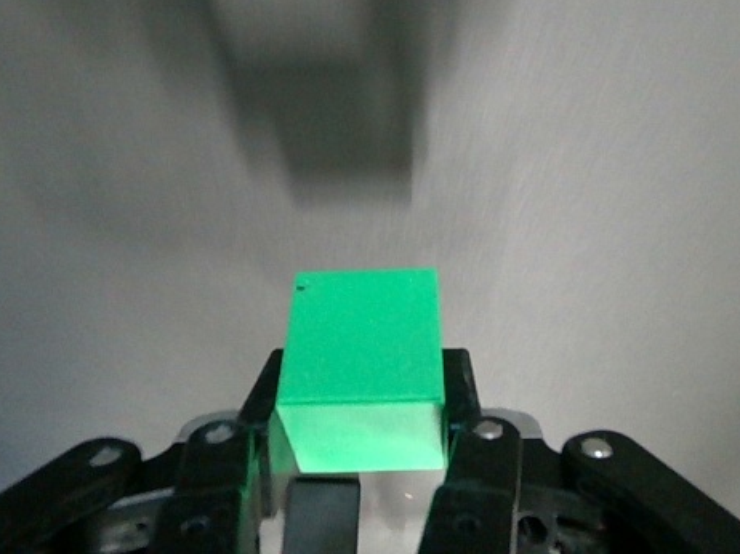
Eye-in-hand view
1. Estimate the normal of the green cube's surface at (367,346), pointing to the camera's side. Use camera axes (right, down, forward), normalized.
(-0.09, -0.67, -0.74)
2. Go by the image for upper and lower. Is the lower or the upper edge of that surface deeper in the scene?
upper
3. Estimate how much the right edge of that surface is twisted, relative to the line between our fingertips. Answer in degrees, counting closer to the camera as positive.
2
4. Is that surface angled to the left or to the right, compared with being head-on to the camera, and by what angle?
7 deg left
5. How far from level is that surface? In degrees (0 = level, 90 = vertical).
89 deg
